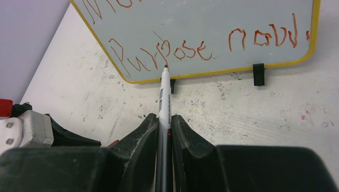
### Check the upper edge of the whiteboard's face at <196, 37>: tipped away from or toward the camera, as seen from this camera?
toward

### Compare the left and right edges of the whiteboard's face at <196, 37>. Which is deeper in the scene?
left

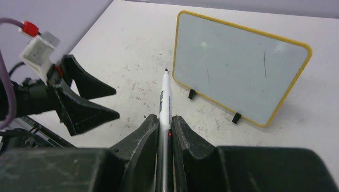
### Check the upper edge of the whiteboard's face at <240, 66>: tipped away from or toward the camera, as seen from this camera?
toward

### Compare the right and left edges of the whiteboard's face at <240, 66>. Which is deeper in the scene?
left

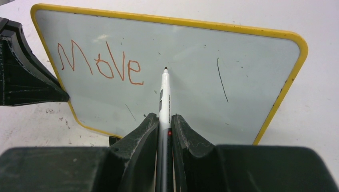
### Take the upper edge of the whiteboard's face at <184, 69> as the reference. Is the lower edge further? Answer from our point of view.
yep

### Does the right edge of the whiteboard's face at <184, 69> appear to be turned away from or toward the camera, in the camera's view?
toward

